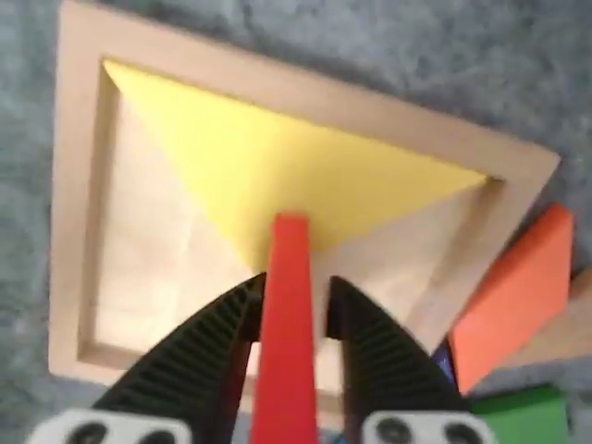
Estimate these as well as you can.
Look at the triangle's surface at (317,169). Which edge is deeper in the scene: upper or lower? lower
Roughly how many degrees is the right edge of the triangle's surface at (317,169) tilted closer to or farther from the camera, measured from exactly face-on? farther by 5 deg
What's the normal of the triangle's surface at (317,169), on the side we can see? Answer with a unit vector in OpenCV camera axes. [0.03, 0.53, -0.85]
